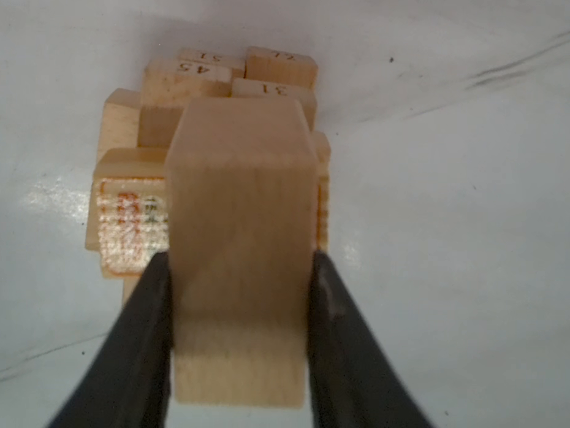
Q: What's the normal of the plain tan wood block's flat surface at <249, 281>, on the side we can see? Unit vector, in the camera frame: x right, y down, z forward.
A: (0.10, 0.56, -0.82)
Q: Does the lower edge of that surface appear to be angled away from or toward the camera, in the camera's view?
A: Away.
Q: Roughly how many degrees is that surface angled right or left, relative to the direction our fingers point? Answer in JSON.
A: {"direction": "left", "degrees": 1}
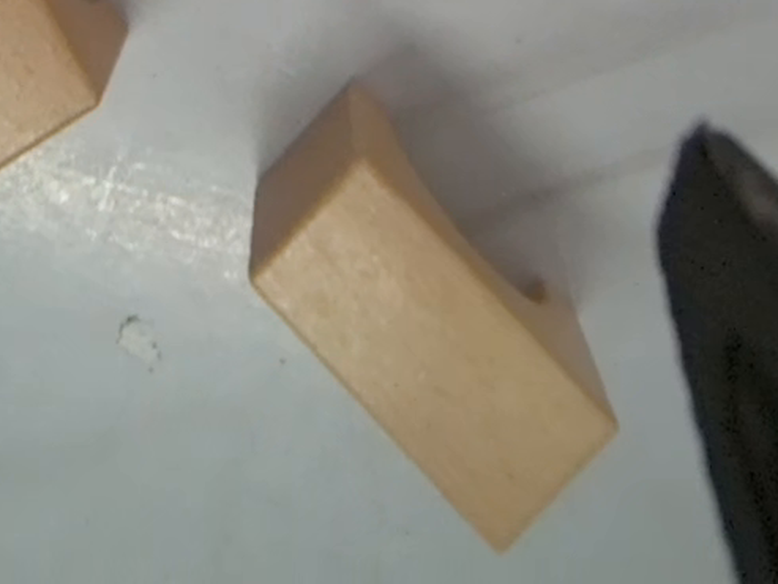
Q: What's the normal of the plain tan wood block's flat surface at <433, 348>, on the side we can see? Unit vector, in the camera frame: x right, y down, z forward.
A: (0.03, 0.51, -0.86)
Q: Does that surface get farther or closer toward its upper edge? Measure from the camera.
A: Closer.
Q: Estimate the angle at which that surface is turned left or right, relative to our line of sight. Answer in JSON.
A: {"direction": "right", "degrees": 4}
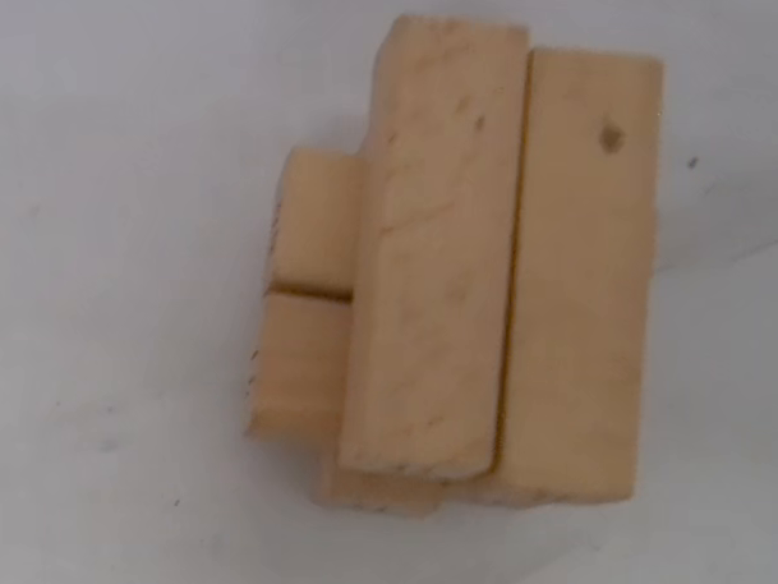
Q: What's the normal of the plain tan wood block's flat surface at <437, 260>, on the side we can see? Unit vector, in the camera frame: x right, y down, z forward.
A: (0.28, -0.31, -0.91)
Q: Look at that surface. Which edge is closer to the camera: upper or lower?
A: Lower.
